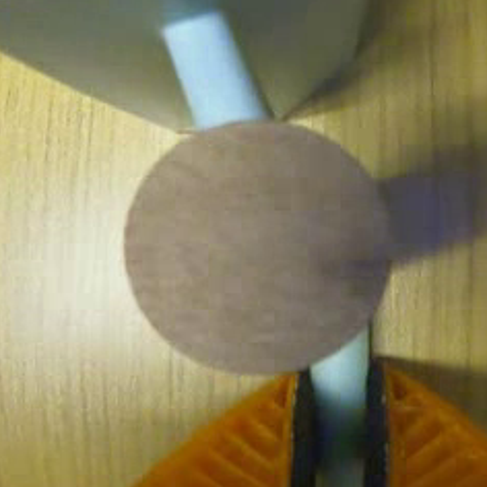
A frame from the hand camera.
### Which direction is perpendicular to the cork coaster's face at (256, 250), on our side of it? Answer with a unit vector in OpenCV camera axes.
[-0.18, 0.00, -0.98]

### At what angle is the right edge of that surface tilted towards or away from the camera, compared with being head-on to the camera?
towards the camera by 9 deg

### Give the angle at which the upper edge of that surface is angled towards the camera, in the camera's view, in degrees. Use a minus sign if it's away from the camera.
1

